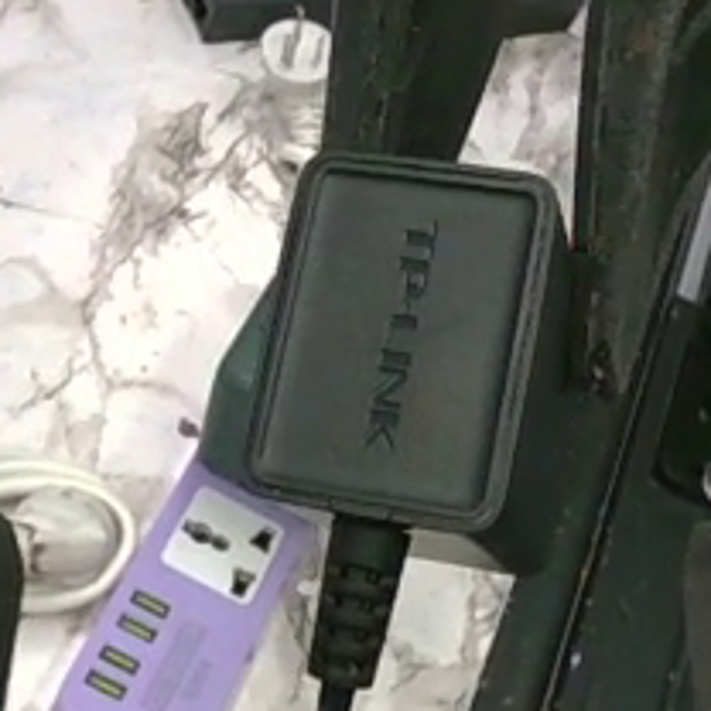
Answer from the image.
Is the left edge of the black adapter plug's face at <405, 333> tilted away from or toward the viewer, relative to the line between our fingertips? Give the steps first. Normal (right, down, forward): [-0.19, -0.26, -0.95]
Line between the fingertips: [1.00, 0.00, -0.04]
Result: Away from the viewer.
